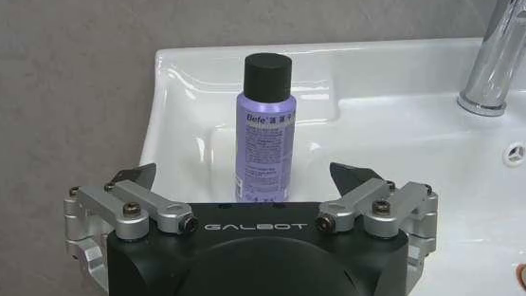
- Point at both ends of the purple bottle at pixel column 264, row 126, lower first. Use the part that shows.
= column 260, row 203 and column 269, row 53
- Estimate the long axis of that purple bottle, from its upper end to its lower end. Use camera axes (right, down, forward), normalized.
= x=-0.06, y=0.88, z=0.46
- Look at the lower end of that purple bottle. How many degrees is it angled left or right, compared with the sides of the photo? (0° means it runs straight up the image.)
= 3 degrees left
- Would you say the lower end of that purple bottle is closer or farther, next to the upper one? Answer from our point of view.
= farther
